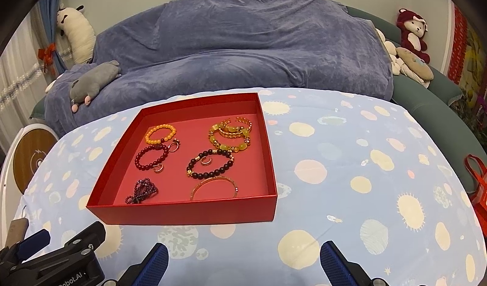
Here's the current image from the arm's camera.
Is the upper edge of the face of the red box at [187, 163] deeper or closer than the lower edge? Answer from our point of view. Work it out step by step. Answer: Normal (right, down, forward): (-0.05, -0.78, -0.63)
Result: Deeper.
